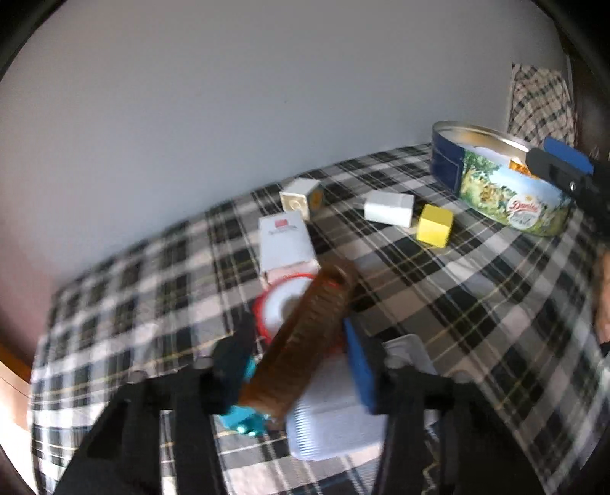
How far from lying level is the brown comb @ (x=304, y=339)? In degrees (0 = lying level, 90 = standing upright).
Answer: 3 degrees
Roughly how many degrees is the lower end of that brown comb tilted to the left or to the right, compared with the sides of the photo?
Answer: 30 degrees left
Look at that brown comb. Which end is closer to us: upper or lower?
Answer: lower
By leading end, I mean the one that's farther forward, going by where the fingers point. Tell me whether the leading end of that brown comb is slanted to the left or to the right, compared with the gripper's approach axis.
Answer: right
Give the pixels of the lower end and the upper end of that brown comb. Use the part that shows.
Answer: (x=257, y=415) and (x=348, y=260)
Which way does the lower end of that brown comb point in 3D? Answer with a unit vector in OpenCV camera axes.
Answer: x=-0.45, y=0.60, z=-0.66
